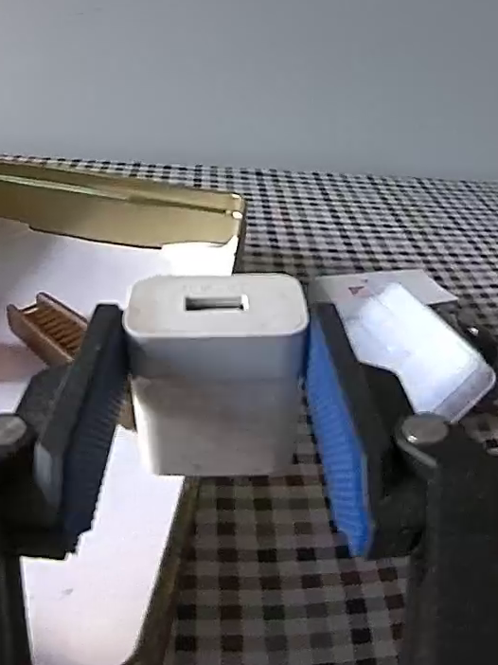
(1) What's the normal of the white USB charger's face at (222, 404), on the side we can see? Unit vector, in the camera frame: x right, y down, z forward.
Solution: x=0.05, y=0.64, z=-0.77
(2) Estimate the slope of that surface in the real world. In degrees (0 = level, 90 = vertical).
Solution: 85°
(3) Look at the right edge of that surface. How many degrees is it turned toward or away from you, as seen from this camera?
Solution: Away by 1°
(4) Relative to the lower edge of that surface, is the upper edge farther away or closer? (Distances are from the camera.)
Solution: Closer
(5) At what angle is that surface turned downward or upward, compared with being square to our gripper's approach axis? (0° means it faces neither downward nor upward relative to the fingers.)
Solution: Down by 9°
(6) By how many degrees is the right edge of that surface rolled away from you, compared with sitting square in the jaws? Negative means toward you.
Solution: -1
